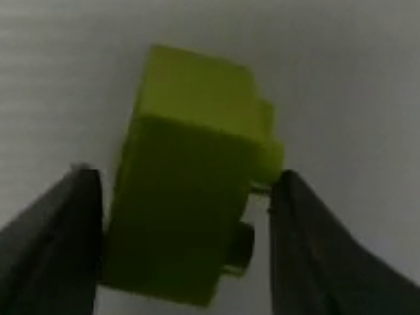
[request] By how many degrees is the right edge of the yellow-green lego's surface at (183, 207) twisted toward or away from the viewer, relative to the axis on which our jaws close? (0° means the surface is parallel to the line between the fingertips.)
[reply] toward the viewer by 1 degree
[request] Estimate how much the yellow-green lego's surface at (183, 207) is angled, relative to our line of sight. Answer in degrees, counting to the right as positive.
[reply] -4
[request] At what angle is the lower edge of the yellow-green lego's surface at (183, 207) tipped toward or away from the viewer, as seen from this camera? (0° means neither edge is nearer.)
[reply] away from the viewer by 30 degrees
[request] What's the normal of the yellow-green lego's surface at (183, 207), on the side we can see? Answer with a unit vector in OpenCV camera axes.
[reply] [-0.03, 0.44, -0.90]
